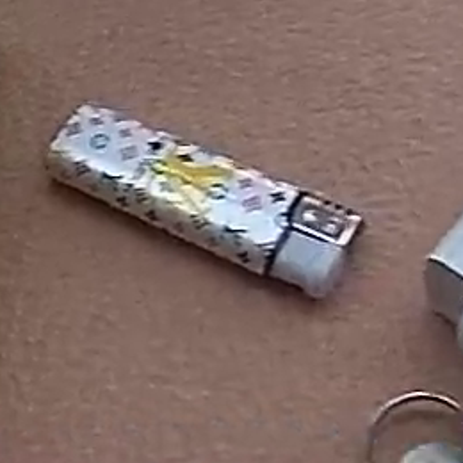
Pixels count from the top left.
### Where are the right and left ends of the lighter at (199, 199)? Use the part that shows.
(344, 264) and (54, 133)

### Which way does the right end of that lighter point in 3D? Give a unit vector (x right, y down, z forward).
[0.84, 0.38, -0.38]

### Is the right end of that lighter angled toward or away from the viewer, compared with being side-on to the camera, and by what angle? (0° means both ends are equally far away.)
25° toward

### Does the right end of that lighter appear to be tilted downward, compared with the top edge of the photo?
yes

